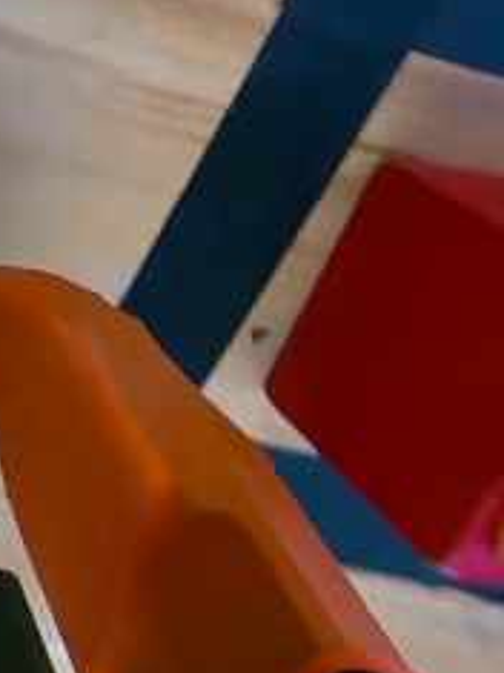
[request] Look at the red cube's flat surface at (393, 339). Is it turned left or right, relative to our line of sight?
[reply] Left
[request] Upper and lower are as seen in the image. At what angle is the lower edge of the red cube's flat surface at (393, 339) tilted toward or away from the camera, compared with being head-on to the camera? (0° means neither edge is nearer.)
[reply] 6 degrees toward
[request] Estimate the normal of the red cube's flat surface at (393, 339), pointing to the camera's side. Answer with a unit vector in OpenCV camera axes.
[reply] x=-0.78, y=-0.08, z=-0.62
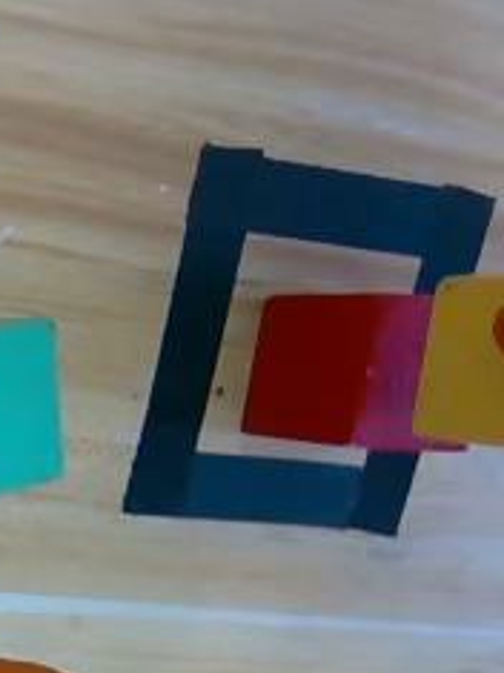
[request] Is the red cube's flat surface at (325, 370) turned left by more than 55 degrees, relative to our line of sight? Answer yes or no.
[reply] No
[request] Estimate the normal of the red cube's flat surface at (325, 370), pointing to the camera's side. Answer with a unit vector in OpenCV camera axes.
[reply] x=-0.74, y=-0.10, z=-0.67
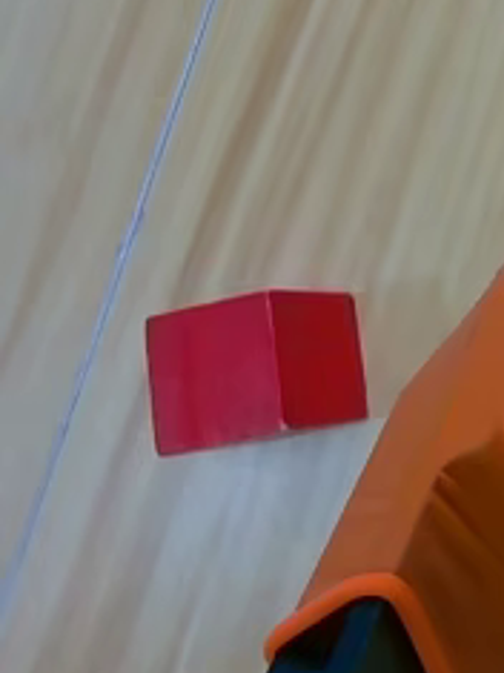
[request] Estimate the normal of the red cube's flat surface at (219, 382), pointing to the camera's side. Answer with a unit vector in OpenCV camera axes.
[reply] x=-0.61, y=0.00, z=-0.79
